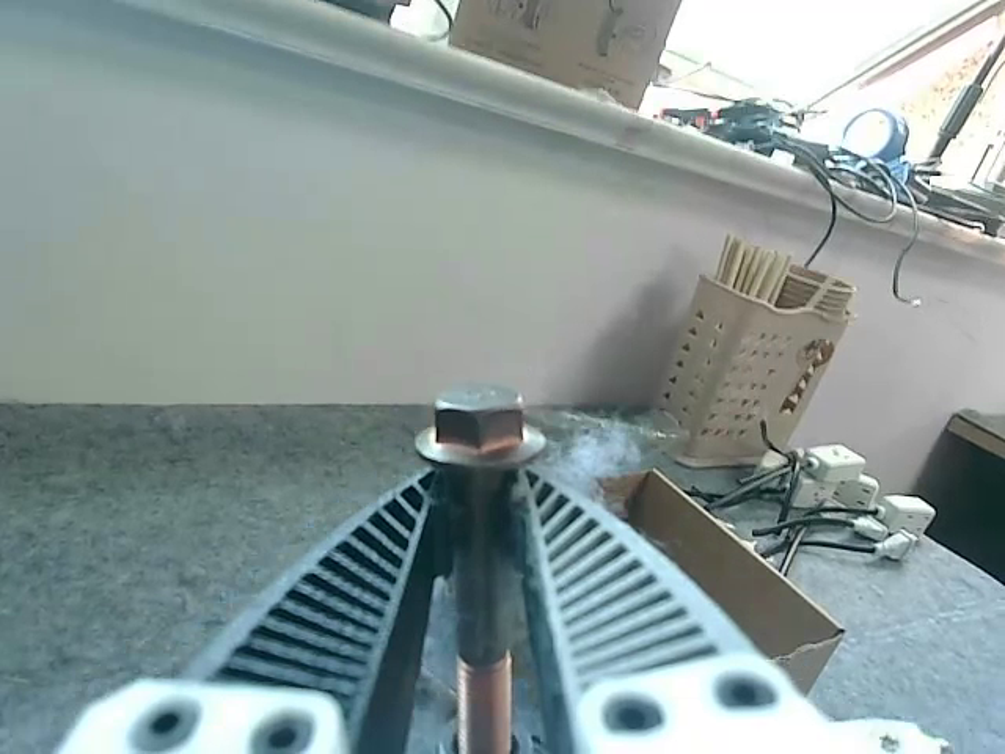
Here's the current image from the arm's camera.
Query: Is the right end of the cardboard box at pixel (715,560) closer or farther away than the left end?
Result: Closer.
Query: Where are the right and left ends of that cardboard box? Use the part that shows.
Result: (830,665) and (615,469)
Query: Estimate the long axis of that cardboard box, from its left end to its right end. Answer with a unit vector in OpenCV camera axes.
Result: x=0.50, y=0.47, z=-0.73
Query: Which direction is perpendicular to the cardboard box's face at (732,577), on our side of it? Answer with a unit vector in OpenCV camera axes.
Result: x=-0.81, y=-0.07, z=-0.59
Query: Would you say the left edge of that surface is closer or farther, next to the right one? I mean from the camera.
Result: Farther.
